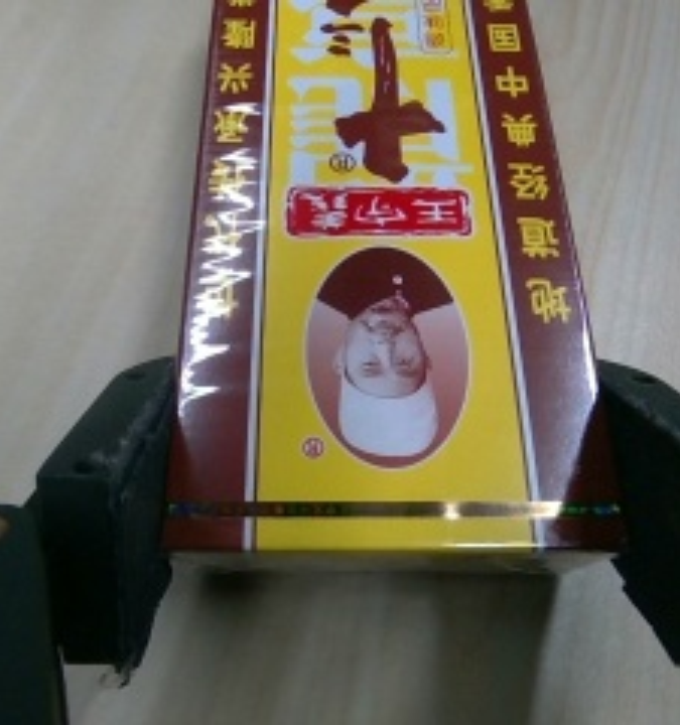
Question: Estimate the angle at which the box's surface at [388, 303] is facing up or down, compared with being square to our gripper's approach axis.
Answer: 44 deg up

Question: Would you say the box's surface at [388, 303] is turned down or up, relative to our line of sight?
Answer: up

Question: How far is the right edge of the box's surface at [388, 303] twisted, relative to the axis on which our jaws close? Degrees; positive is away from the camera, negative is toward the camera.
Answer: 1

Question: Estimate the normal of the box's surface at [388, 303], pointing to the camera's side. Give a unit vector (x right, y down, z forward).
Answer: [0.05, -0.44, -0.89]

